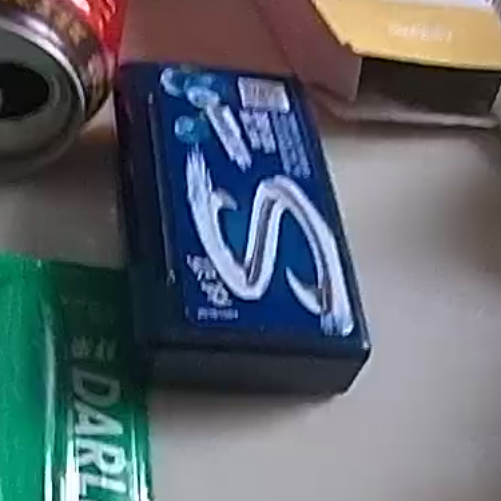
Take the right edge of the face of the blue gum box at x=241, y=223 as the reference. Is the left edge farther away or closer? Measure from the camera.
closer
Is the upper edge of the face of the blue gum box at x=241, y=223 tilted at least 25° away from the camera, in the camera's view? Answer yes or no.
yes
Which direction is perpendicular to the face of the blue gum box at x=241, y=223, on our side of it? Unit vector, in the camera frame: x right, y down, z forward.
[0.21, -0.61, -0.76]
